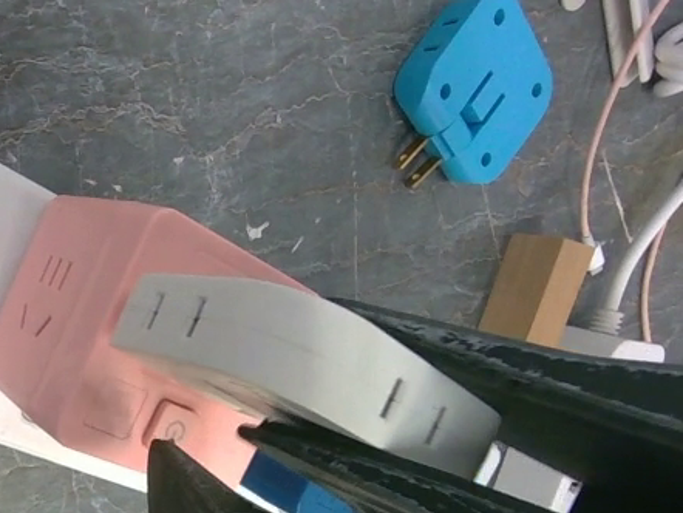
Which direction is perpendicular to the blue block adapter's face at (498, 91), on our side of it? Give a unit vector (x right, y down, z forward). [0.70, 0.17, -0.69]
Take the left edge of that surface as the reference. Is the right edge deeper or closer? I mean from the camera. deeper
